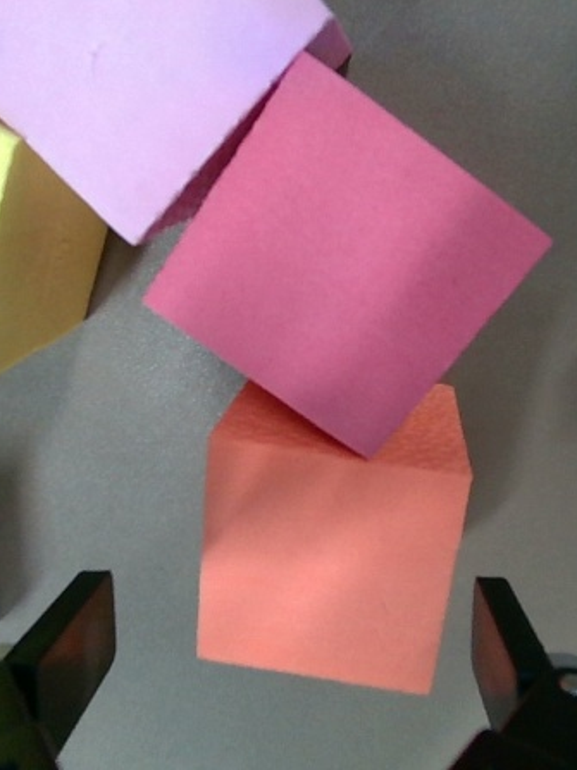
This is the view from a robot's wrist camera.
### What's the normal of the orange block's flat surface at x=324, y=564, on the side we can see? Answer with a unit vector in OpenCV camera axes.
(-0.16, 0.33, -0.93)

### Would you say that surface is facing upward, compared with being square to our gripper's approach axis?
nope

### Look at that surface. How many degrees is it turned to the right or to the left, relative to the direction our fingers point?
to the left by 6 degrees

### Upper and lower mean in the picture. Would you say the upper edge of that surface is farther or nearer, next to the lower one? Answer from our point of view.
nearer

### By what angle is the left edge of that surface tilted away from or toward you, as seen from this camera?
away from me by 8 degrees

